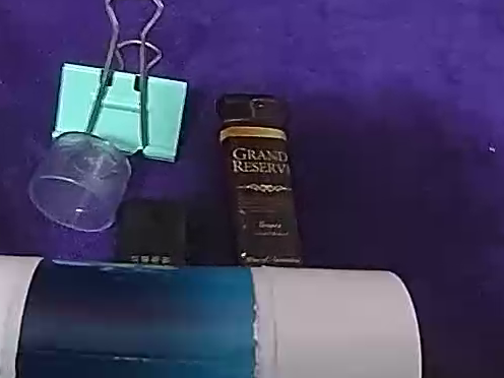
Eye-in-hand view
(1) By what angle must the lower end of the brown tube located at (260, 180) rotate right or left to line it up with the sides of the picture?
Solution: Turn it left by 7 deg.
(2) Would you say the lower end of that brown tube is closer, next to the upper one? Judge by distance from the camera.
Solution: Yes.
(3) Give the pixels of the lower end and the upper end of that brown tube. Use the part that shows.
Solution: (270, 269) and (249, 91)
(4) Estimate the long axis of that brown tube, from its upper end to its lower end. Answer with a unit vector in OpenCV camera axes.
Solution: [0.09, 0.86, -0.50]
